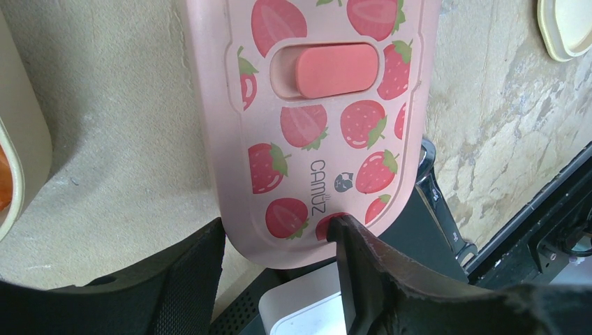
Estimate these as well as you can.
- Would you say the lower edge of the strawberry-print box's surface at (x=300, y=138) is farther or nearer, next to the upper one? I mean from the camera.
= farther
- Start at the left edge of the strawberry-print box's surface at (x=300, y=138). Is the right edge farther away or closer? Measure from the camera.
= farther away
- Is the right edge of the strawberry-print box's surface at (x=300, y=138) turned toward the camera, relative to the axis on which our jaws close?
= no
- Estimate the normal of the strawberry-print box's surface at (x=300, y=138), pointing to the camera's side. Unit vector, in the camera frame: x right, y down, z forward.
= [0.39, 0.34, -0.86]
